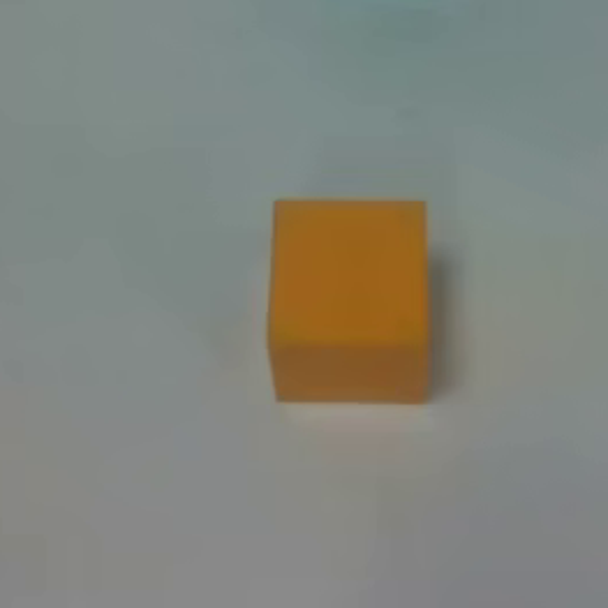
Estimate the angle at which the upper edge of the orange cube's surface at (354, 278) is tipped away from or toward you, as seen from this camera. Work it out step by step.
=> Normal (right, down, forward): x=-0.03, y=-0.40, z=-0.92
Result: 24 deg away
